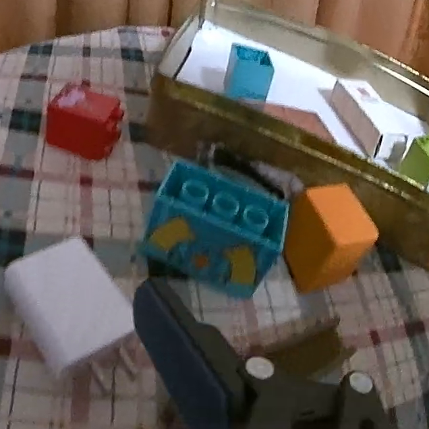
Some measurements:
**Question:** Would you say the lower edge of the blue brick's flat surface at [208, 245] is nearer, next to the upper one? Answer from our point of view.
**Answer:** No

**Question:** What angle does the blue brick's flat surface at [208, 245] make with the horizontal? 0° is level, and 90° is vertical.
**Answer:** 89 degrees

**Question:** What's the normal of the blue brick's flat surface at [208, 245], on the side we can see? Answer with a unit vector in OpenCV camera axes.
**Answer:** [-0.20, 0.61, -0.77]

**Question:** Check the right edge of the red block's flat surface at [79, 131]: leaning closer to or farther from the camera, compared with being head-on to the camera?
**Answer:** Closer

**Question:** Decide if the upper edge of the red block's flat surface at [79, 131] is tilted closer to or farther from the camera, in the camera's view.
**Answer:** Closer

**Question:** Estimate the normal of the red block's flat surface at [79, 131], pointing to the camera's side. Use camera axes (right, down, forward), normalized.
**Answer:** [-0.11, 0.59, -0.80]

